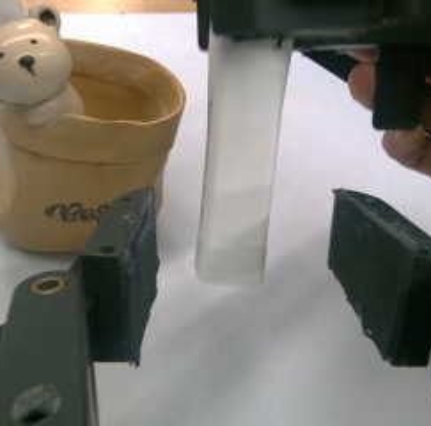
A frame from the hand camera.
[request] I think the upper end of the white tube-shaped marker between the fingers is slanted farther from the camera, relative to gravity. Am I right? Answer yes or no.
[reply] Yes.
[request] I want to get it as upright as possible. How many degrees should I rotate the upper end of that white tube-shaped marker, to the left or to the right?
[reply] Turn it right by 20 deg.
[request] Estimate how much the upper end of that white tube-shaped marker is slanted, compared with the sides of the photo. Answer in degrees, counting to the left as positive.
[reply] -6
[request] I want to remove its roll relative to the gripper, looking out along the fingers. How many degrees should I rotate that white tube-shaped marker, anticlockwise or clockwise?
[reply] Turn it anticlockwise by 5 deg.
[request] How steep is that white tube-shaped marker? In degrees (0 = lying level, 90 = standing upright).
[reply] 54 deg.
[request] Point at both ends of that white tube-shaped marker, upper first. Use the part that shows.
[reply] column 253, row 35 and column 228, row 284
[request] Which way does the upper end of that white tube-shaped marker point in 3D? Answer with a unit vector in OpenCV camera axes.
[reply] x=0.09, y=-0.98, z=-0.15
